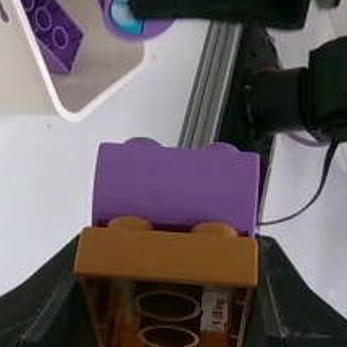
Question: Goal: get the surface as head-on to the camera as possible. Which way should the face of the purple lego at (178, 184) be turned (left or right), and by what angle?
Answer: Turn it right by 1°

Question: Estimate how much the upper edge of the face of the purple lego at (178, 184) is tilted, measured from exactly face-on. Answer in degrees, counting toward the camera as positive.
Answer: -12

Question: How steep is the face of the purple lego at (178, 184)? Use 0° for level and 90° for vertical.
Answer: 61°

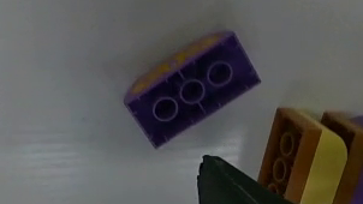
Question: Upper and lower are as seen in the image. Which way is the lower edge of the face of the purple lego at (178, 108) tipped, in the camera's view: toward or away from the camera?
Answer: Away

